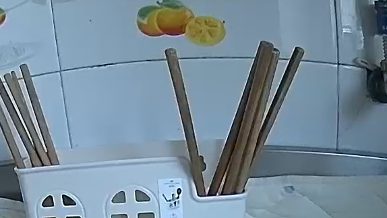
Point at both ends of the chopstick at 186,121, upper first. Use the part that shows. 169,47 and 201,196
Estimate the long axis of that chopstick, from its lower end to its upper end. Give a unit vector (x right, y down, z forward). (-0.15, -0.82, -0.55)
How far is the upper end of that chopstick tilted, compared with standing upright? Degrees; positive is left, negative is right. 7
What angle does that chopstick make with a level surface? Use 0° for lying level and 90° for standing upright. 63 degrees.
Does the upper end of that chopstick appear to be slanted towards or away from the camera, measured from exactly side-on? Towards the camera.
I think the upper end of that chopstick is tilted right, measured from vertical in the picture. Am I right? No.
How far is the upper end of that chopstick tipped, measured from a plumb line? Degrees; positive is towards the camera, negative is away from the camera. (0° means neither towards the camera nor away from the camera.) 27
